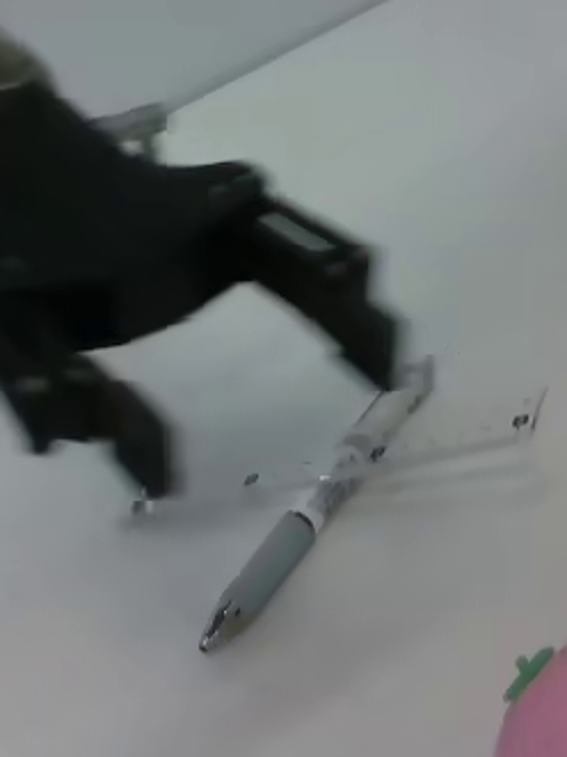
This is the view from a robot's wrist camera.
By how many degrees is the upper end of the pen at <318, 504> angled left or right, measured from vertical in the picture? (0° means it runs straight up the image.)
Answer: right by 38°
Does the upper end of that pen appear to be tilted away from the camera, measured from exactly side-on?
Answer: yes
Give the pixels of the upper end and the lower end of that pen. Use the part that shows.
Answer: <429, 361> and <204, 652>
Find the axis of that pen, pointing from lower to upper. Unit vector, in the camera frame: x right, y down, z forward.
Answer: x=0.50, y=-0.56, z=0.66
